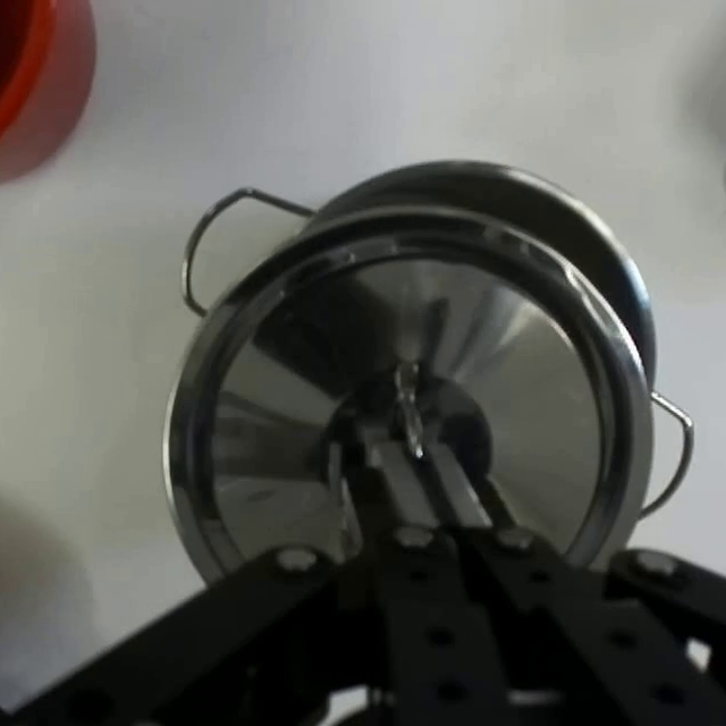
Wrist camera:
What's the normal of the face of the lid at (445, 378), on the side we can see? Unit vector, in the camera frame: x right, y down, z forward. [0.06, 0.18, -0.98]
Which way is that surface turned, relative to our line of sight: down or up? down
